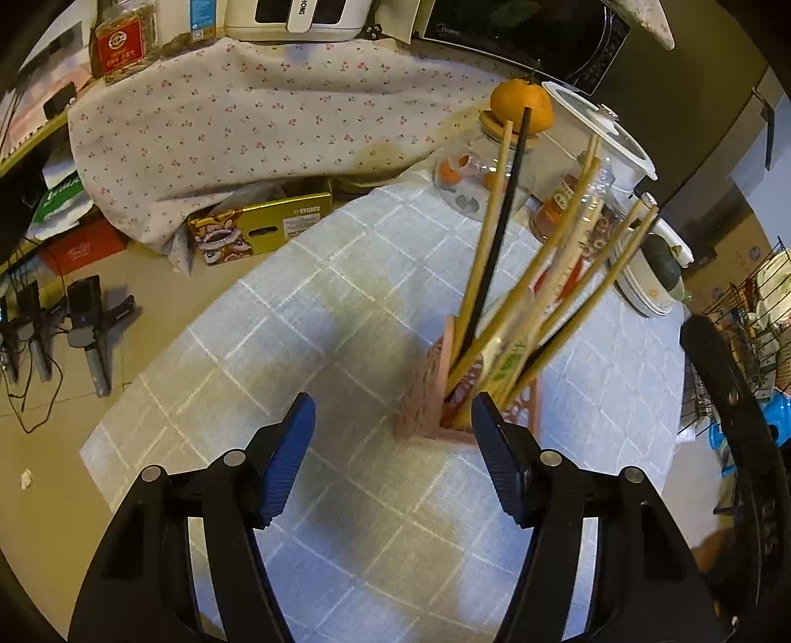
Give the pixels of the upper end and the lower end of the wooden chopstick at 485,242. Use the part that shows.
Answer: 511,121 and 450,363
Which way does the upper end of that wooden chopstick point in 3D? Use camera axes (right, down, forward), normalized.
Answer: [0.15, -0.86, -0.49]
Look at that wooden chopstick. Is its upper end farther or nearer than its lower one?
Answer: nearer
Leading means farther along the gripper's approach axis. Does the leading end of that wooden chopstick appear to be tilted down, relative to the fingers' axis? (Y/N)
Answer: Y
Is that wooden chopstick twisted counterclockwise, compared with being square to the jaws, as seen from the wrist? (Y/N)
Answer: N
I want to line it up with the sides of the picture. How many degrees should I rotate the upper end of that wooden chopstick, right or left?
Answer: turn it 14 deg left
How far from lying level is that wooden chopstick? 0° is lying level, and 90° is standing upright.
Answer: 56 deg
